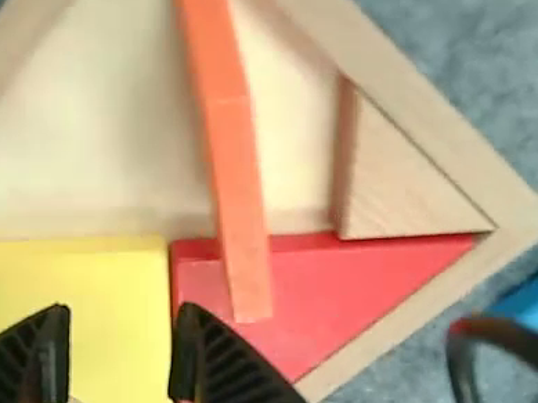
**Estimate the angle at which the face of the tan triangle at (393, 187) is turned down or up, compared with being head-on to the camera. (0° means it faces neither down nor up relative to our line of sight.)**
25° down

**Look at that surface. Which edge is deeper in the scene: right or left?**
right

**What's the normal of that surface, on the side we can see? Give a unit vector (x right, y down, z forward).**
(0.22, 0.41, -0.89)

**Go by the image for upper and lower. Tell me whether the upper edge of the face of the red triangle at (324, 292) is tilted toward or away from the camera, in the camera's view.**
toward

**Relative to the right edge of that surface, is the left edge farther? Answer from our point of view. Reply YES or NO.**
NO

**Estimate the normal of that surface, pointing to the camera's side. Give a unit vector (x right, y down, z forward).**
(0.23, 0.47, -0.86)

